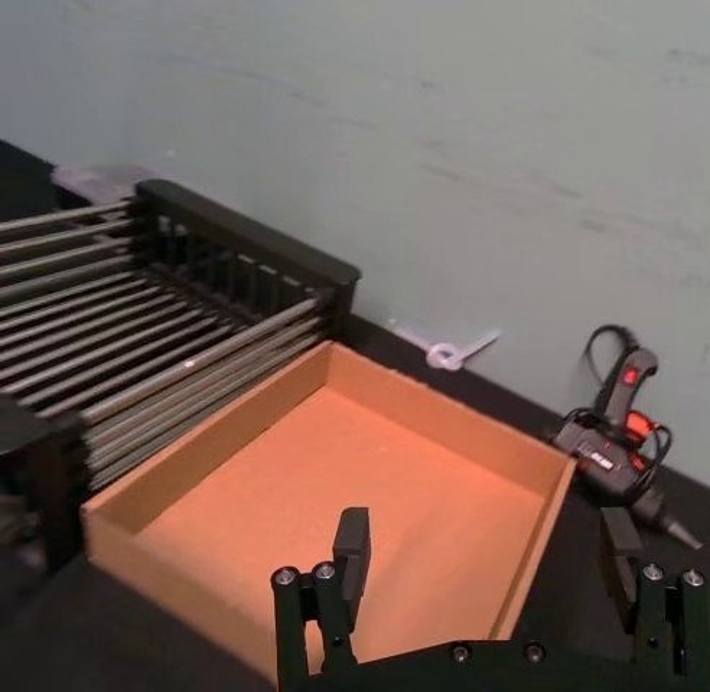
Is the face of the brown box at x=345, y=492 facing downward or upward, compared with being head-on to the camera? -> Upward
